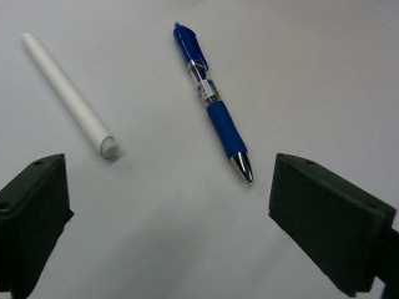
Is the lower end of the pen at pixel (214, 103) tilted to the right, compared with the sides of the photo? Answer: Yes
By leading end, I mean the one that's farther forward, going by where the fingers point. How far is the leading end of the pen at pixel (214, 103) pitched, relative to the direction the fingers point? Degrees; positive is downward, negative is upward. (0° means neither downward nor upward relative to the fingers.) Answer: -38
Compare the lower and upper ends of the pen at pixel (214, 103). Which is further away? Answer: Upper
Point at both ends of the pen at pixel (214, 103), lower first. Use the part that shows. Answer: (249, 181) and (177, 23)
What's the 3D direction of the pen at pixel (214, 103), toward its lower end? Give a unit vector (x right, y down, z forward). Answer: x=0.29, y=0.81, z=-0.51
